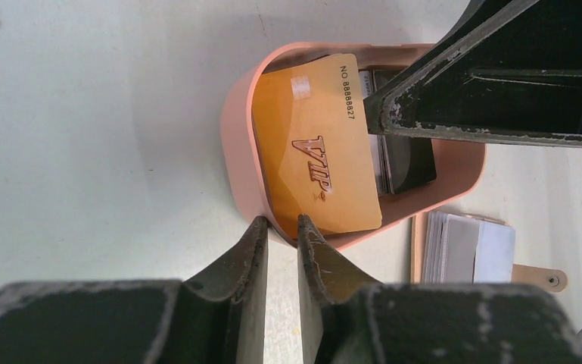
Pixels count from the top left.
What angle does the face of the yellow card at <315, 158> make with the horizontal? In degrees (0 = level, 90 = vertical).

39 degrees

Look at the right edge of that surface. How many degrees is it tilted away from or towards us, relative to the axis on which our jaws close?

6 degrees towards us

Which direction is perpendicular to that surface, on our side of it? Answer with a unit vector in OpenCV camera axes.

(-0.10, 0.13, -0.99)

